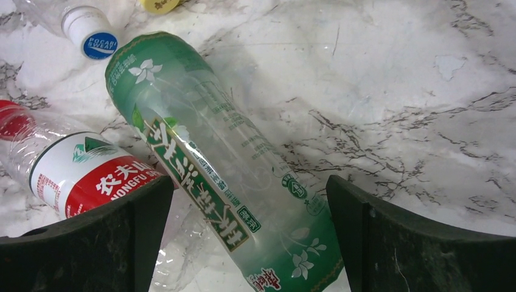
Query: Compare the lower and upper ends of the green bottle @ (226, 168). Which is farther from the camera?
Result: Upper.
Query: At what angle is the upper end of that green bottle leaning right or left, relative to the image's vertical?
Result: 38° left.
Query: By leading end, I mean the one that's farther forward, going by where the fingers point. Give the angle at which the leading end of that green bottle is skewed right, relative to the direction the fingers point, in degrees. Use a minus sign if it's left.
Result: -41
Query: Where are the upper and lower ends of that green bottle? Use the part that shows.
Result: (129, 42) and (323, 290)
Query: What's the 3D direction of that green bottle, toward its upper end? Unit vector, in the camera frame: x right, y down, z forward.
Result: x=-0.63, y=-0.76, z=0.19
